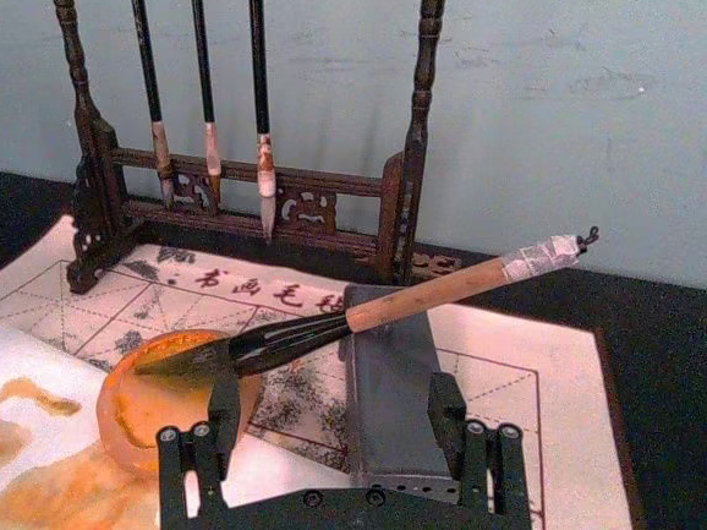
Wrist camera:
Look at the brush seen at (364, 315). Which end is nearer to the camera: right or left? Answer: right
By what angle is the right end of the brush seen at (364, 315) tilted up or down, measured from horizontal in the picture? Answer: up by 17 degrees
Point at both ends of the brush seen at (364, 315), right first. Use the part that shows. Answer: (601, 239) and (138, 385)
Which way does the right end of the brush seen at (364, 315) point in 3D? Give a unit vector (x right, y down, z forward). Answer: x=0.91, y=-0.32, z=-0.28
